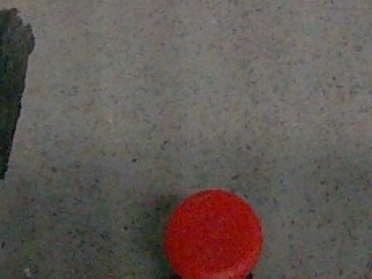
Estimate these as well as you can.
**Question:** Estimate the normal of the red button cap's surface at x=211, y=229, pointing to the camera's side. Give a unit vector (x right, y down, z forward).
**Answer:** [0.04, -0.61, -0.79]

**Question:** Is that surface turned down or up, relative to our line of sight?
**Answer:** up

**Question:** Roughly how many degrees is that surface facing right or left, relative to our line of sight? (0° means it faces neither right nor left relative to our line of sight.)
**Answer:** 4 degrees right

